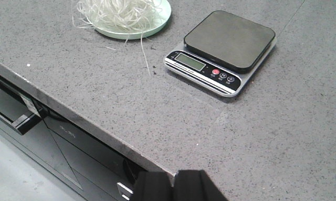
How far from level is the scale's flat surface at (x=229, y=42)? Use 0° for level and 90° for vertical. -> 1°
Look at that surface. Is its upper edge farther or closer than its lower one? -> farther
